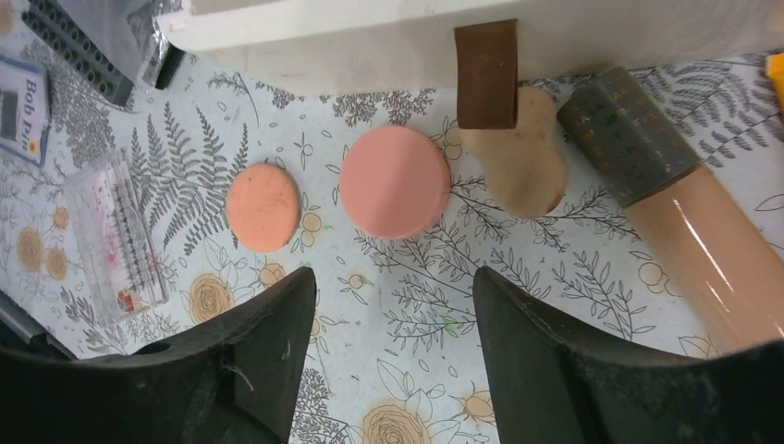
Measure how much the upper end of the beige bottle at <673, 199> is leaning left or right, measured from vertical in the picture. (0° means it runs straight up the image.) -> Left by 35°
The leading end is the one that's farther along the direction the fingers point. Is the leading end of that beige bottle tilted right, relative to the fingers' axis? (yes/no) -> No
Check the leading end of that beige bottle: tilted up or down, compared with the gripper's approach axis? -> Up
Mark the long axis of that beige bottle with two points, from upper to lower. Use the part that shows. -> <590, 81> and <774, 340>
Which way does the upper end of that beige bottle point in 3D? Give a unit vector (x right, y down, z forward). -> x=-0.51, y=-0.85, z=0.15
